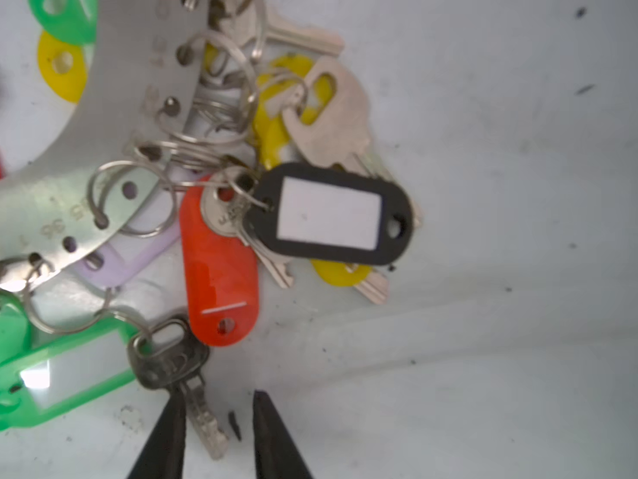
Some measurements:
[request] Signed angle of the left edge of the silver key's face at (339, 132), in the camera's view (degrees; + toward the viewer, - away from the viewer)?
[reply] 41
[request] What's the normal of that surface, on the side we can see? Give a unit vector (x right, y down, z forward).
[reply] [0.60, 0.07, -0.80]
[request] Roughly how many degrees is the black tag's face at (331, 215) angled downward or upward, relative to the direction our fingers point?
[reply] 22° upward
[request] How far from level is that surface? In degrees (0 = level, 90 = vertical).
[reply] 13°
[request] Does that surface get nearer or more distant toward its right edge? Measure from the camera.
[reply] more distant
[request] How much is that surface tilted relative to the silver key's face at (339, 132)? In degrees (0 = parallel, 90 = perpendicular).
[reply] 7°
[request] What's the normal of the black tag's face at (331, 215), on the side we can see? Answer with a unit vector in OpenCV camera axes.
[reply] [0.50, 0.06, -0.86]
